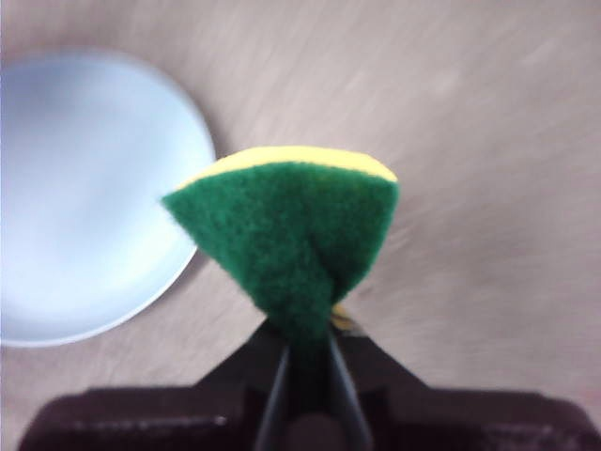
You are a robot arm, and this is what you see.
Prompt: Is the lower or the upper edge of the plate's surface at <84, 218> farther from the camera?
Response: The upper edge.

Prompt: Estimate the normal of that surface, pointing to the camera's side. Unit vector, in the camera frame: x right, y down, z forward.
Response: (0.05, -0.30, -0.95)

